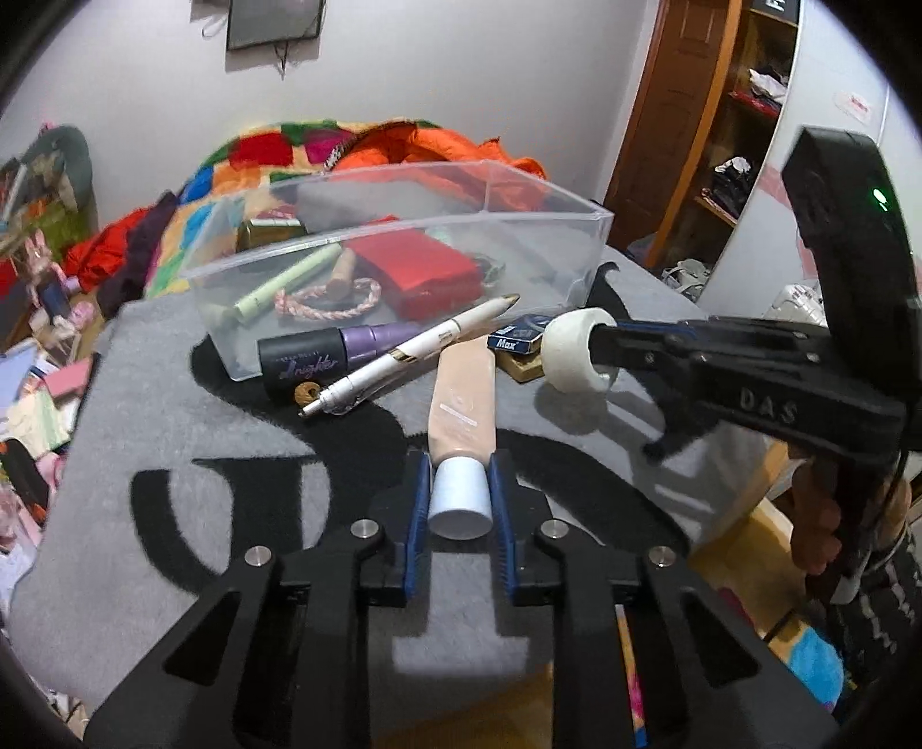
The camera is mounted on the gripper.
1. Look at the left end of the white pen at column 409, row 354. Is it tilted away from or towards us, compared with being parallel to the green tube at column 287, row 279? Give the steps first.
Ends: left column 302, row 418; right column 518, row 292
Axis, right to left (right, down, forward): x=-0.73, y=0.49, z=-0.47
Other ends: left column 235, row 315; right column 341, row 246
Other axis, right to left: x=-0.87, y=0.49, z=-0.05
Result: towards
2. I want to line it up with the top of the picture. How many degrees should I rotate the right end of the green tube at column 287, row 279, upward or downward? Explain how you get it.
Ends: right column 341, row 246; left column 235, row 315
Result: turn it 33 deg down
